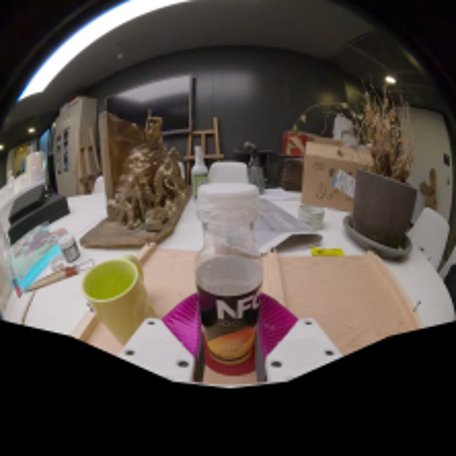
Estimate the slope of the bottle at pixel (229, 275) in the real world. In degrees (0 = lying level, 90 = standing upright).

78 deg

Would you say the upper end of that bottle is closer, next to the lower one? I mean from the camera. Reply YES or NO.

YES

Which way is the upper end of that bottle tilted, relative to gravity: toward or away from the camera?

away from the camera

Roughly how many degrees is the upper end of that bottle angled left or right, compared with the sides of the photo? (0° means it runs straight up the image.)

0 deg

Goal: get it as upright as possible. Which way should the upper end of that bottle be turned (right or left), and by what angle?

0 deg

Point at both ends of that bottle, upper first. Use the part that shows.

(228, 183) and (229, 364)

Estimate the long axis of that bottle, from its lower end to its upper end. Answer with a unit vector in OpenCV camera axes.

(0.00, -0.97, -0.22)

